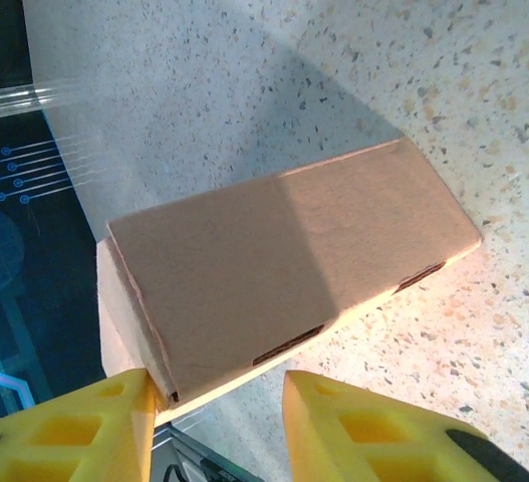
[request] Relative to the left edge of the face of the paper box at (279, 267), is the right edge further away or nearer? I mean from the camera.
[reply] Further away.
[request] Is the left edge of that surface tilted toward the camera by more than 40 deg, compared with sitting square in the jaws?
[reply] Nope.
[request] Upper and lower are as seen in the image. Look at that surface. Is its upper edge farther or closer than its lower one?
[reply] Farther.
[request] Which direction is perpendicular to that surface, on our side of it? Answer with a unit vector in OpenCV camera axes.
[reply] [0.36, -0.41, -0.84]
